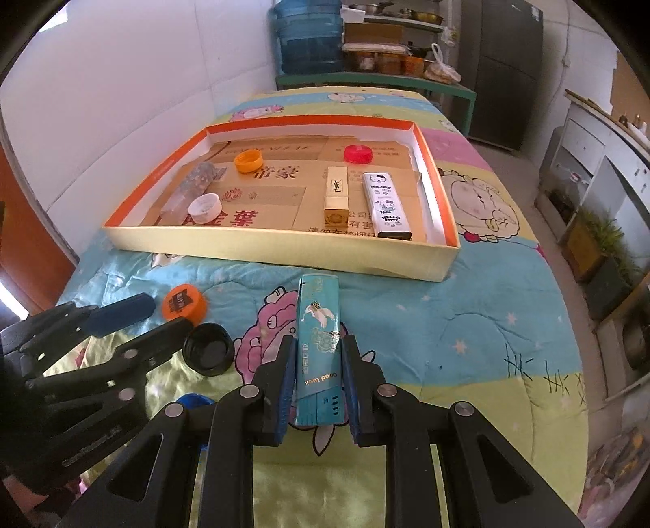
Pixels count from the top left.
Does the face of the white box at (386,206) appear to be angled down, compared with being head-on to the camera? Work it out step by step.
Normal (right, down, forward): x=-0.05, y=-0.61, z=-0.79
Result: no

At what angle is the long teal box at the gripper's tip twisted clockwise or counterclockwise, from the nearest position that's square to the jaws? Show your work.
Ends: upper (316,273); lower (320,425)
Axis, lower to upper (right, down, forward): x=-0.03, y=-0.84, z=0.54
Fingers: x=-0.02, y=-0.20, z=0.98
Result: 2 deg counterclockwise

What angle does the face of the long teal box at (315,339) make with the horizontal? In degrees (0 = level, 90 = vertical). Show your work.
Normal (right, down, forward): x=0.07, y=-0.55, z=-0.83
Up: x=-0.04, y=-0.64, z=-0.77
Result: 9 deg

